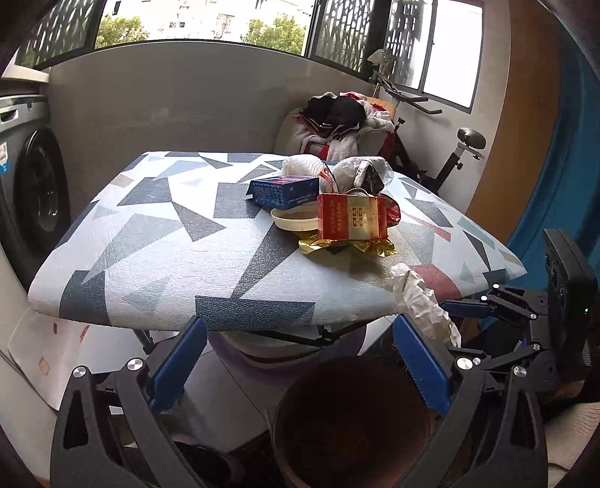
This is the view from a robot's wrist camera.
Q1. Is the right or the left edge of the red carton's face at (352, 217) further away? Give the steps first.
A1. Normal (right, down, forward): (0.19, -0.05, -0.98)
Result: The right edge.

